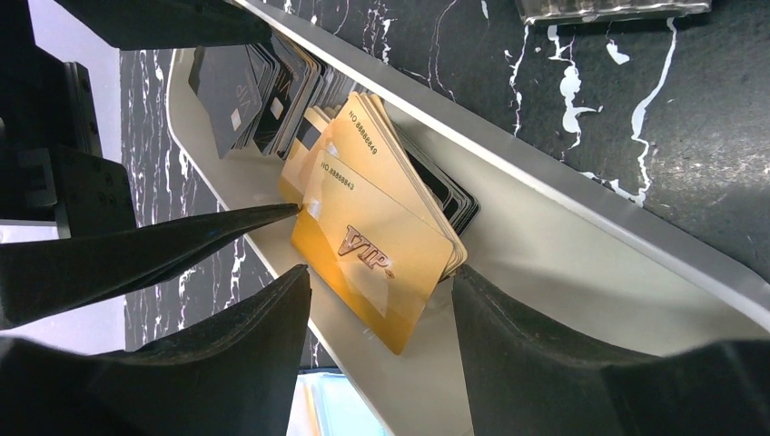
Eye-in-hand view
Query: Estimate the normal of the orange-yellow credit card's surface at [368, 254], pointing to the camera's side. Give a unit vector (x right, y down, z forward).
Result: (-0.66, 0.02, -0.75)
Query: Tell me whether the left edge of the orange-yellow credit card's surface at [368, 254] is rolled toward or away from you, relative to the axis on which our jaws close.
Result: away from me
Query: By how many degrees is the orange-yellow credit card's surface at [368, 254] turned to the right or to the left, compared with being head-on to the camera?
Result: to the left by 44 deg
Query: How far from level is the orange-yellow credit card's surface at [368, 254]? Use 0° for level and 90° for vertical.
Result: 1 deg
